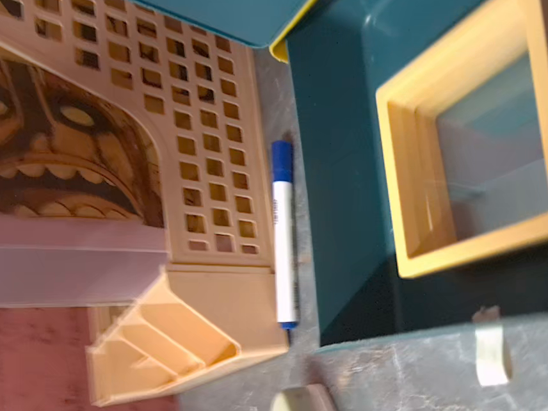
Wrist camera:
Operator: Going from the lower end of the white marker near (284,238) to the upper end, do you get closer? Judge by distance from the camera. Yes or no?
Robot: No
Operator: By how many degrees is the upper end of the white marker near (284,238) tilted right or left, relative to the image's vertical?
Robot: Left by 2 deg
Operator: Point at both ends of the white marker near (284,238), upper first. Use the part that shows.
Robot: (281,140) and (287,329)
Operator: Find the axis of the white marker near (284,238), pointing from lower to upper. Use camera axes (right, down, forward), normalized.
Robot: [0.00, -0.98, 0.21]
